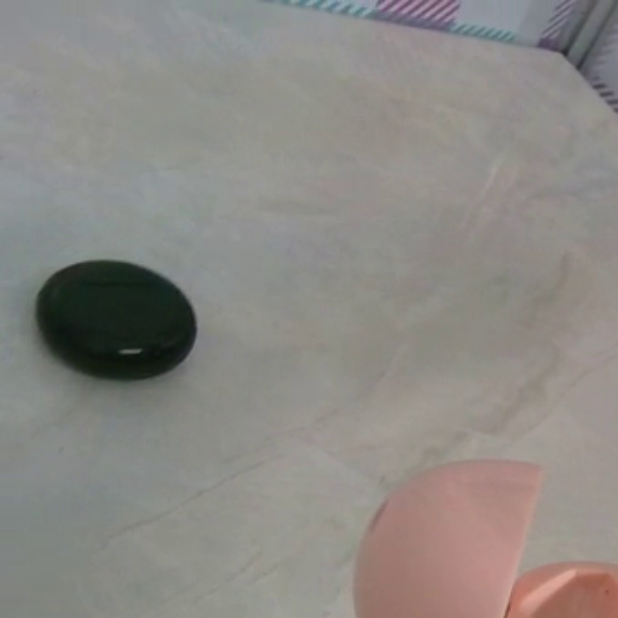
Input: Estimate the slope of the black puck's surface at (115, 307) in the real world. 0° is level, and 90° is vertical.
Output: 2 degrees
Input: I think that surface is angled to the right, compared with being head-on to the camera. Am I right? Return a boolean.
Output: True
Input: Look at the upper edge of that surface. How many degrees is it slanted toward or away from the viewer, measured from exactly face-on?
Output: Away from the viewer by 42 degrees
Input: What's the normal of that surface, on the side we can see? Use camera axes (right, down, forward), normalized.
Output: (0.31, -0.66, -0.69)
